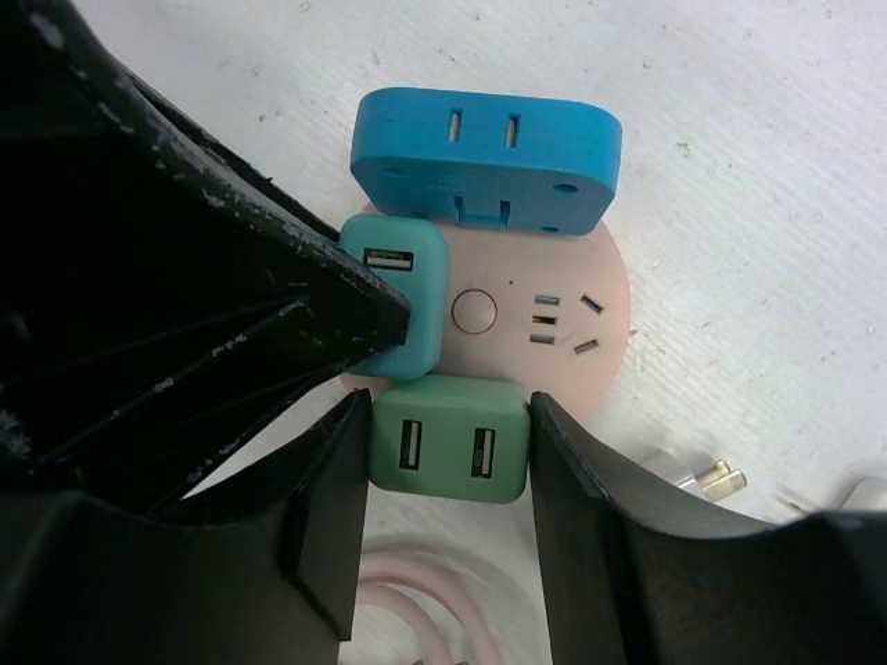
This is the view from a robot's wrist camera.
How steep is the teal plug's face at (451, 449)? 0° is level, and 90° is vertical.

3 deg

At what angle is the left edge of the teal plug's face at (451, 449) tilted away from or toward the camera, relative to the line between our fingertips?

6 deg away

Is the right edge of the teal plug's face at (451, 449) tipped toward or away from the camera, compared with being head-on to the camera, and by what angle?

7 deg toward

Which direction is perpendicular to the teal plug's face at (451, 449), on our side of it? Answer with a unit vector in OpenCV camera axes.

[-0.14, 0.04, -0.99]

